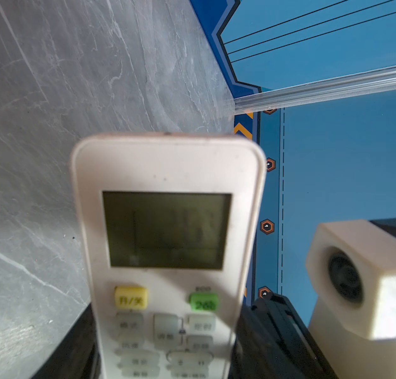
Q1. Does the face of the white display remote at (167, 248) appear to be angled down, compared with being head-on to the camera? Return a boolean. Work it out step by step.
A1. Normal (right, down, forward): x=0.12, y=0.36, z=-0.93
Result: True

